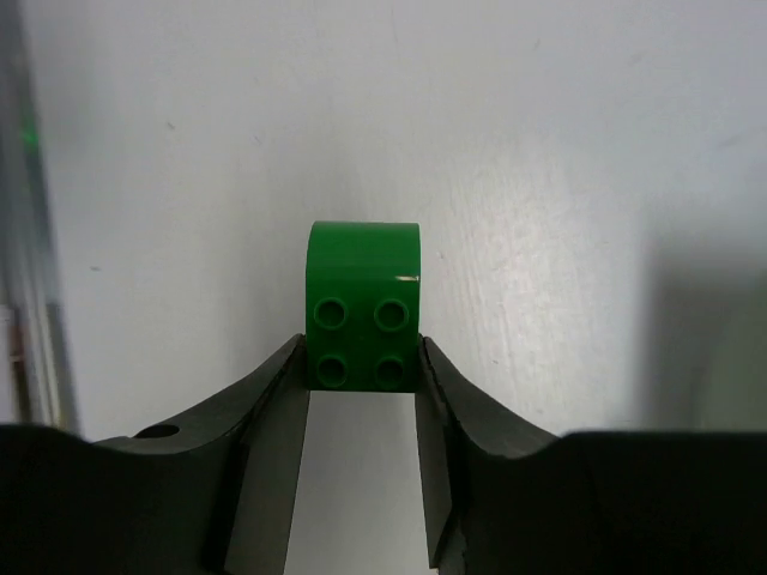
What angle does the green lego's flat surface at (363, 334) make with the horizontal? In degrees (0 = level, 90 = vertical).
10°
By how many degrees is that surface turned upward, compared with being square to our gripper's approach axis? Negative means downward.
42
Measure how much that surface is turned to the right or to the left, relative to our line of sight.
to the left by 4°
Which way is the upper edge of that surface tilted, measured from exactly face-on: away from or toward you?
toward me
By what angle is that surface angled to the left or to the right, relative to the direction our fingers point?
to the left by 2°
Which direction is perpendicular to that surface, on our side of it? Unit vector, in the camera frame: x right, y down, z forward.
x=-0.02, y=0.14, z=-0.99
